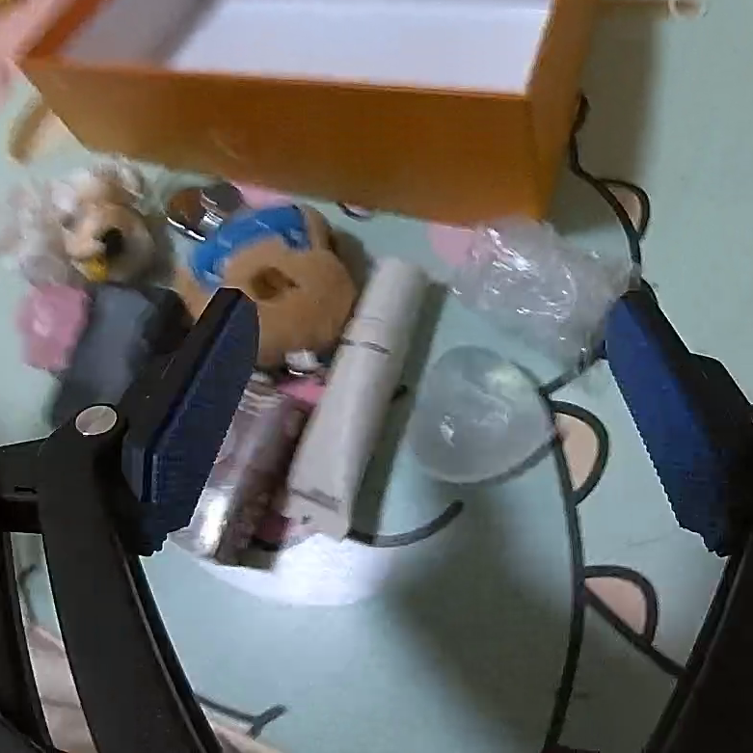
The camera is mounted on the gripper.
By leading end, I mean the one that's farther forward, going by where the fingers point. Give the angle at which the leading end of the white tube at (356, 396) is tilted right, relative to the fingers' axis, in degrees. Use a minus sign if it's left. 22
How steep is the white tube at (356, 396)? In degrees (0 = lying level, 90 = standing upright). 1°
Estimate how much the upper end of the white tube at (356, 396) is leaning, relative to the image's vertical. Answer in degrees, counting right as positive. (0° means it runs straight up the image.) 21
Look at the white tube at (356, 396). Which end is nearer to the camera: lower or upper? Lower
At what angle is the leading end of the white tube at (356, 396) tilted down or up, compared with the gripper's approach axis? Up by 37°
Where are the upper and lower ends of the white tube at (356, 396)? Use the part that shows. (407, 262) and (304, 527)
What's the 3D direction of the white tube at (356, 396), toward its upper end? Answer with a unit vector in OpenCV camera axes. [0.34, -0.91, 0.24]
